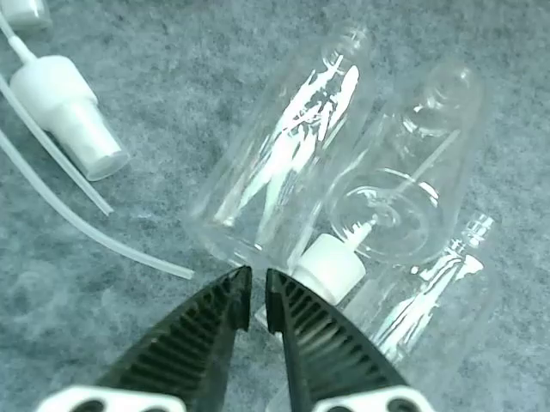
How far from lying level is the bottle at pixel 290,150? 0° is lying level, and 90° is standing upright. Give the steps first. Ends: upper 358,25; lower 228,263
Axis, lower to upper (right, down, forward): x=0.44, y=-0.83, z=0.35
Up: x=0.24, y=-0.28, z=-0.93
Result: 1°
